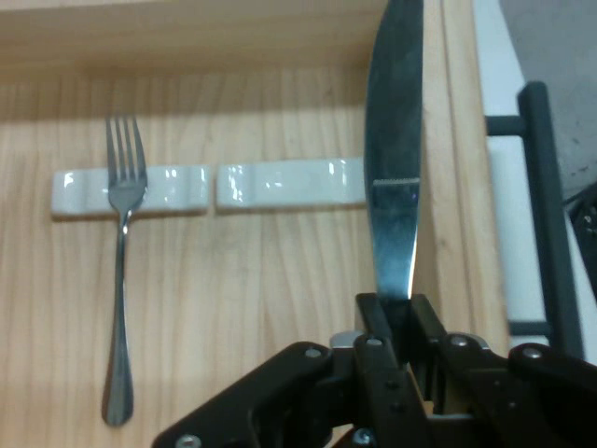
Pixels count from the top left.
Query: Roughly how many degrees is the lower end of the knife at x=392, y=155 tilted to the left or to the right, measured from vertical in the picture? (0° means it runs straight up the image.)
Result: Right by 1°.
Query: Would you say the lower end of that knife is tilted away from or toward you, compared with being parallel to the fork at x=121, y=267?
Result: Away.
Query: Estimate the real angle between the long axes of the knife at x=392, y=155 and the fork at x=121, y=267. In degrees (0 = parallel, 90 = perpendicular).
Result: 18°.
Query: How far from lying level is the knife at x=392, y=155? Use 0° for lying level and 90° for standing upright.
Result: 22°.
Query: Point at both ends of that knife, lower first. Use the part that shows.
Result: x=394, y=300 and x=390, y=0
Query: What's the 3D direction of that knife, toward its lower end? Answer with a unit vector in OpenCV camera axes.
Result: x=0.04, y=0.99, z=0.14
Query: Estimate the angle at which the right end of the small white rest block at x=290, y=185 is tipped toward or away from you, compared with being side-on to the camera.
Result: Toward by 4°.
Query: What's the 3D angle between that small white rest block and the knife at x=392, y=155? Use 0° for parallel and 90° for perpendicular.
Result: 88°.
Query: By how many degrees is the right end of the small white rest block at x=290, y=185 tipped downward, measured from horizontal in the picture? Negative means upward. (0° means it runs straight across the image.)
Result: -4
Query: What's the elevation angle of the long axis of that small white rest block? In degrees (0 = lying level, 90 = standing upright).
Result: 0°.
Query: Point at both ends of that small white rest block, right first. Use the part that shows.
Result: x=363, y=180 and x=216, y=189
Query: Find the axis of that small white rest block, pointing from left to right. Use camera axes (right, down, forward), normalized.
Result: x=1.00, y=-0.06, z=-0.06
